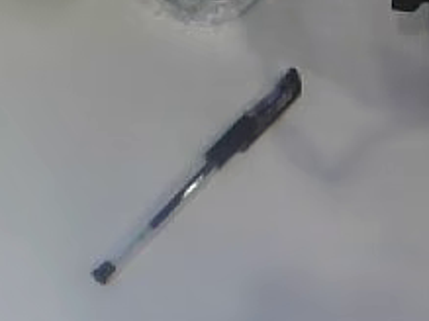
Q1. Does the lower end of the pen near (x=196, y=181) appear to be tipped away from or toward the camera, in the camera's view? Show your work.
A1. Ends: lower (x=98, y=281); upper (x=300, y=75)
Axis, upper to lower (right, down, forward): [-0.64, 0.65, -0.41]
Result: toward

